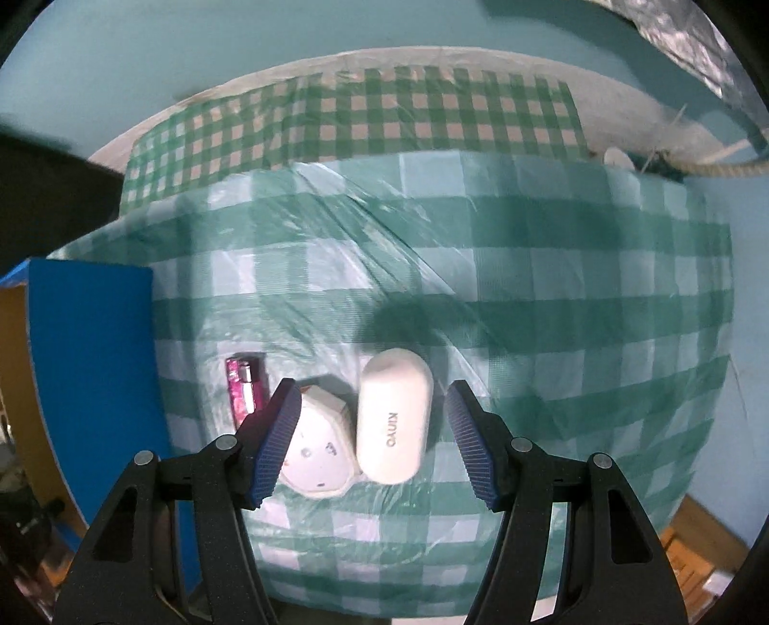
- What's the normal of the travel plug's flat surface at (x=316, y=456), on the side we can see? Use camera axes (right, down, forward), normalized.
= [-0.09, 0.05, -0.99]
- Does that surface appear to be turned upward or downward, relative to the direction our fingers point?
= Up.
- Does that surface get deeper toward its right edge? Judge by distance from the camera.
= No.
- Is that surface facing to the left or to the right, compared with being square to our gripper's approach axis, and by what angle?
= 8° left.
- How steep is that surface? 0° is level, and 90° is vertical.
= 0°.
